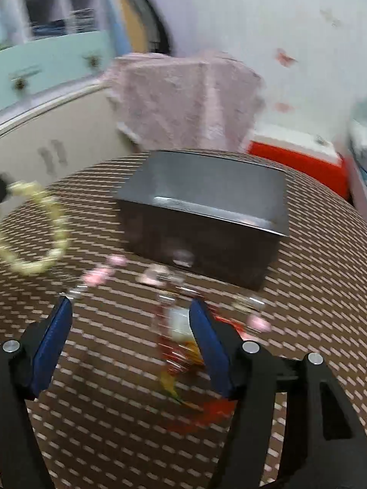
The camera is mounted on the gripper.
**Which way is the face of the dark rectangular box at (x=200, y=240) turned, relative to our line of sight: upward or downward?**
downward

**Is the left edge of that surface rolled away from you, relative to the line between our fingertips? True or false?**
true

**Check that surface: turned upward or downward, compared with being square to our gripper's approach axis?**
downward

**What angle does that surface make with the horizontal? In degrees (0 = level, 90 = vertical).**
89 degrees

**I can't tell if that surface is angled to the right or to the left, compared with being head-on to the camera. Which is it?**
to the left

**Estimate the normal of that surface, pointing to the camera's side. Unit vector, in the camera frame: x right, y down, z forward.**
x=-0.35, y=0.69, z=-0.64

